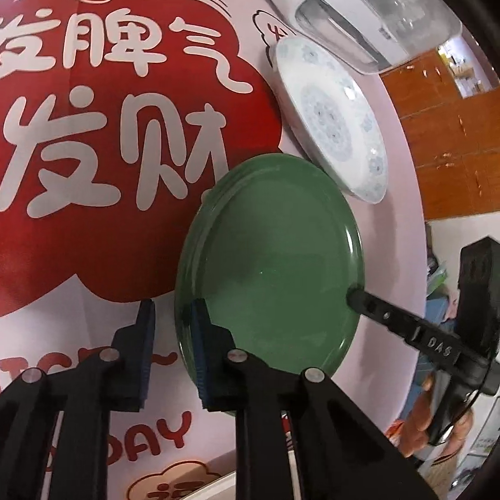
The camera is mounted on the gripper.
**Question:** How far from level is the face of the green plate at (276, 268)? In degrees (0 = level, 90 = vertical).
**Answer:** 3°

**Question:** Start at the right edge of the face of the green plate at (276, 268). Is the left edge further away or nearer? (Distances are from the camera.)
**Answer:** nearer

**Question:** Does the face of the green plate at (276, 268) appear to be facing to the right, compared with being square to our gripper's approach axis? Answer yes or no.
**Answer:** yes

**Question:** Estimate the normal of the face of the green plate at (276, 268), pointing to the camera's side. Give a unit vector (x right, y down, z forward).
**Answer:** x=0.58, y=-0.01, z=-0.82

